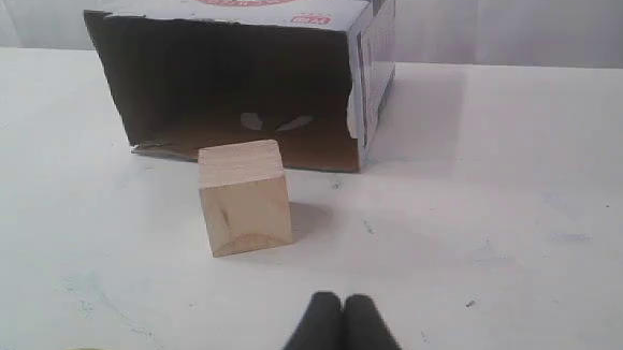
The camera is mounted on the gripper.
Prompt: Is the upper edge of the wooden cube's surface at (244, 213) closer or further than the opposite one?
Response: Closer.

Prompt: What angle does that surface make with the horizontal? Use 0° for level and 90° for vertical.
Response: 89°.

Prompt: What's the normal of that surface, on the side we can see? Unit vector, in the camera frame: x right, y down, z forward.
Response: (0.15, 0.50, -0.85)

